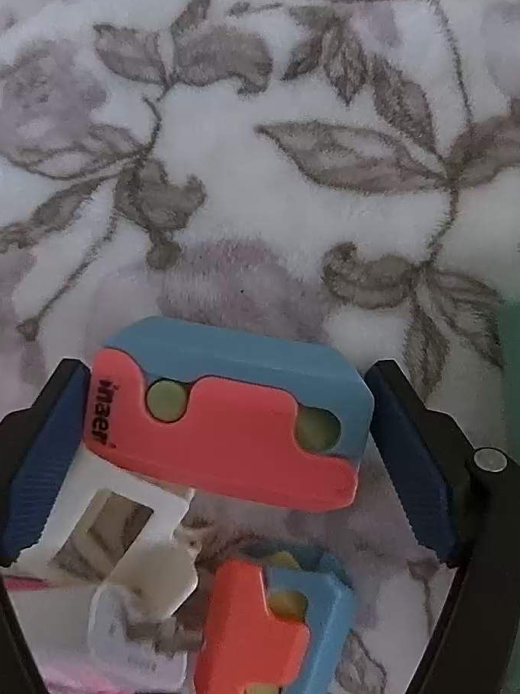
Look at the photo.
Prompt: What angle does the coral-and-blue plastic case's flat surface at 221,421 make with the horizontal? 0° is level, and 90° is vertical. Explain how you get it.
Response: Normal (right, down, forward): (-0.06, -0.09, -0.99)
Up: (-0.17, -0.02, -0.99)
Result: 7°.

